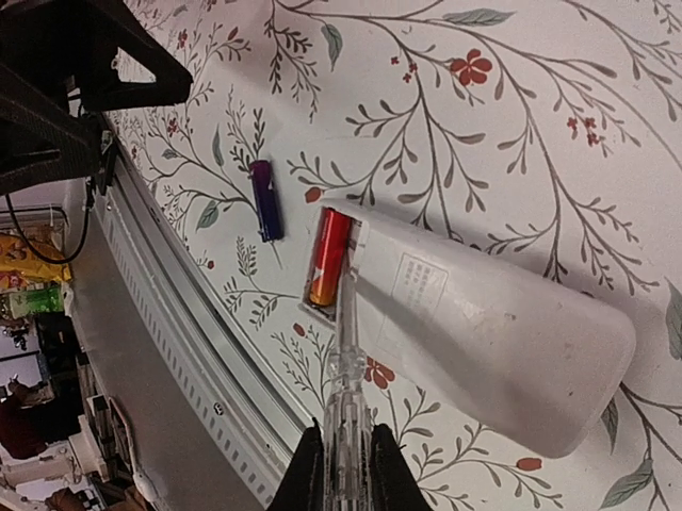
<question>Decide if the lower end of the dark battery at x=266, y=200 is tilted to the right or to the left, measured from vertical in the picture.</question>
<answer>To the right</answer>
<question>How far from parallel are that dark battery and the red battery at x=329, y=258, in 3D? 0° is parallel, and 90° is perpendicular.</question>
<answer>28°</answer>
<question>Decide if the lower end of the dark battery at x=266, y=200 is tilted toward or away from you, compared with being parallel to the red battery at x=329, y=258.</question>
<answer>Toward me</answer>
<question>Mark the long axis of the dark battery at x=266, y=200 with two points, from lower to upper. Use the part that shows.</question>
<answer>x=274, y=240 and x=258, y=160</answer>
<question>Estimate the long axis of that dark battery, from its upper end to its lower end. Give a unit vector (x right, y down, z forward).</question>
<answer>(0.21, 0.98, 0.02)</answer>
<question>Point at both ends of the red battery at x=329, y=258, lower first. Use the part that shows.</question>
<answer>x=319, y=306 and x=340, y=211</answer>
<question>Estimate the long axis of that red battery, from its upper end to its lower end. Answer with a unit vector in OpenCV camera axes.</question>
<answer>(-0.22, 0.95, 0.24)</answer>
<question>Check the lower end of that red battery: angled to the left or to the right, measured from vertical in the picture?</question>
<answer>To the left</answer>
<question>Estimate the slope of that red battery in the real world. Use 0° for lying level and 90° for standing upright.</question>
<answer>2°</answer>
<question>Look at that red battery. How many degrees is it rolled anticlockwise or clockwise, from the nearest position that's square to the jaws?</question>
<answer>Clockwise by 14°</answer>
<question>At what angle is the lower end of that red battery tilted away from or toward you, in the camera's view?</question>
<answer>Away from me by 15°</answer>
